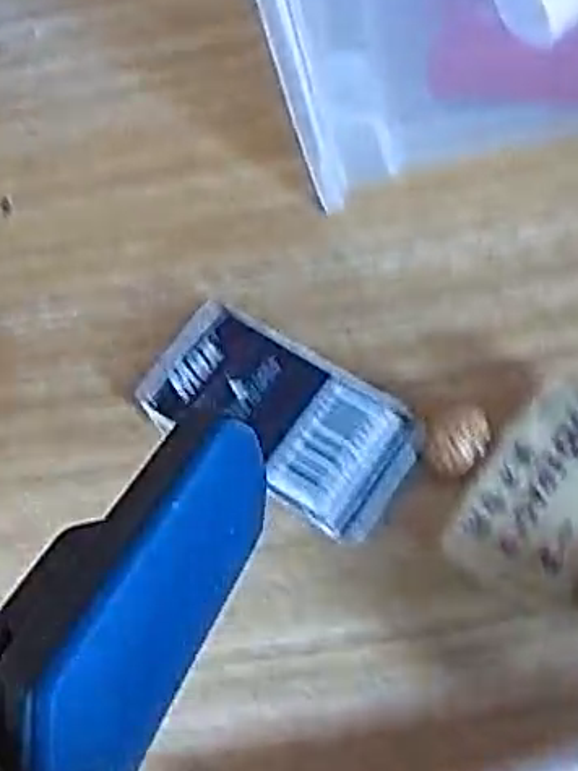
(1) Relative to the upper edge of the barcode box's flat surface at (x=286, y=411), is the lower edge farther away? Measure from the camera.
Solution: no
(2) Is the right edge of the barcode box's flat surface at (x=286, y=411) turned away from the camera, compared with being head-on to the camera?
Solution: no
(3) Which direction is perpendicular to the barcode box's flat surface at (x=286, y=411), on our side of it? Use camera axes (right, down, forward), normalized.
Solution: [-0.25, -0.46, -0.85]
